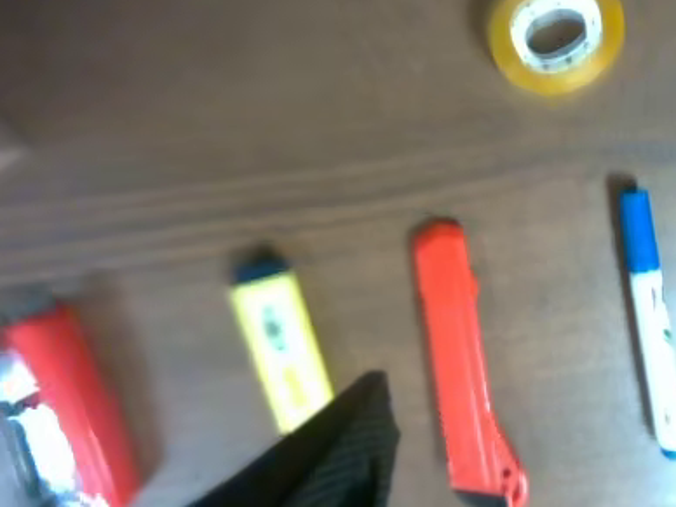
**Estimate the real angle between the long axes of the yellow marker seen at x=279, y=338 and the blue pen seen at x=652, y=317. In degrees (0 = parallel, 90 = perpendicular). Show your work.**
Ends: upper x=248, y=257; lower x=311, y=421
Axis, lower to upper (right, down, forward): x=-0.33, y=-0.93, z=-0.14
Other ends: upper x=631, y=189; lower x=675, y=459
Other axis, lower to upper: x=-0.27, y=-0.94, z=-0.22
Result: 6 degrees

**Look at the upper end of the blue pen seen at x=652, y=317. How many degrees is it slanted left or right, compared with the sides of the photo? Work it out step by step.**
Ends: upper x=631, y=189; lower x=675, y=459
Result: Left by 9 degrees

